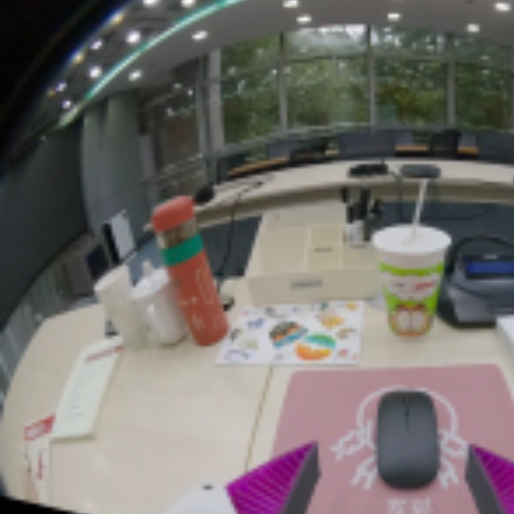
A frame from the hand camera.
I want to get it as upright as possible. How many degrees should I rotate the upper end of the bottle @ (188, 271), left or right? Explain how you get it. Ends: upper (169, 200); lower (215, 340)
Axis, lower to upper (right, down, forward): x=-0.25, y=-0.91, z=-0.32
Up: x=-0.24, y=-0.90, z=-0.36
Result: 0 degrees.
